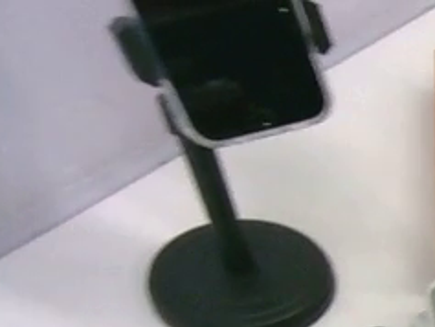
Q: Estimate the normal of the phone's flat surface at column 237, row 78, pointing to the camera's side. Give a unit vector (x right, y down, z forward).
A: x=0.23, y=0.22, z=-0.95
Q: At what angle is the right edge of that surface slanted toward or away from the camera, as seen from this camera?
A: 15 degrees away.
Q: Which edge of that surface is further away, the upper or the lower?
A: Lower.
